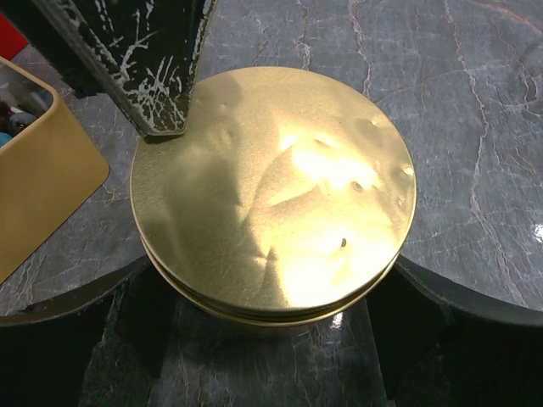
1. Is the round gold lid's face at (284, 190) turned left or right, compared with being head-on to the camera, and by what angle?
3 degrees right
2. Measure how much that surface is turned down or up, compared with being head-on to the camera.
27 degrees up
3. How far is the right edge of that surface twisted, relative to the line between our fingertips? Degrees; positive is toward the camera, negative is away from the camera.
-2
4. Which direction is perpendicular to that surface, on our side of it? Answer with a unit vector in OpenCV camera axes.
(0.01, -0.42, -0.91)
